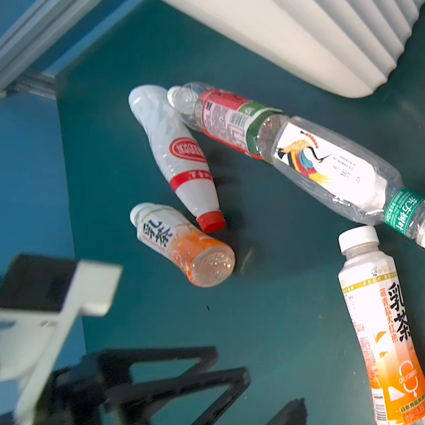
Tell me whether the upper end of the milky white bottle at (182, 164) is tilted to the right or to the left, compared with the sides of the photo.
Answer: left
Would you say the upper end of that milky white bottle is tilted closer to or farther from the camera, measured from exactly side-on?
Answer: farther
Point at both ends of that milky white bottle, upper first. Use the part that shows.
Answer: (141, 85) and (217, 230)
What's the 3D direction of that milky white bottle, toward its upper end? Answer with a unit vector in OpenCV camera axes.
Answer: [-0.38, -0.86, 0.34]
